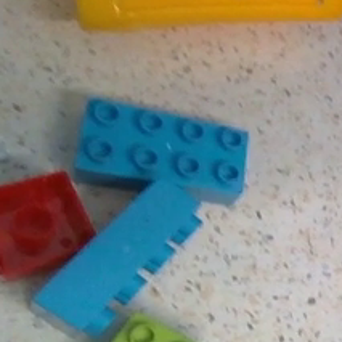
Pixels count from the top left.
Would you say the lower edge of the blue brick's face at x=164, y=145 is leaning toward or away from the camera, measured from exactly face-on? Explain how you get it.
Normal (right, down, forward): (0.15, -0.33, -0.93)
Result: Toward
